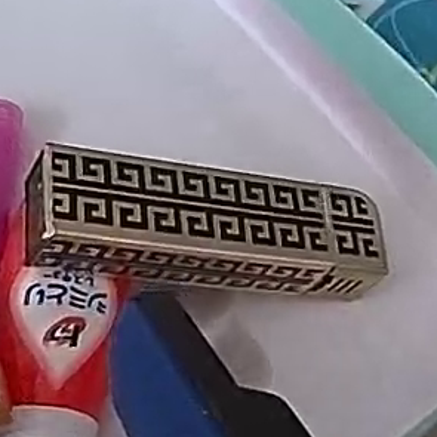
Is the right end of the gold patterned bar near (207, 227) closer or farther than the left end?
Farther
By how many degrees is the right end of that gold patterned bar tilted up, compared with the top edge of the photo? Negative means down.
-8
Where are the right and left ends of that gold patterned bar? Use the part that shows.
(389, 249) and (23, 200)
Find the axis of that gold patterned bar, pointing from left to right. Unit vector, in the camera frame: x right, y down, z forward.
x=0.88, y=0.13, z=0.46
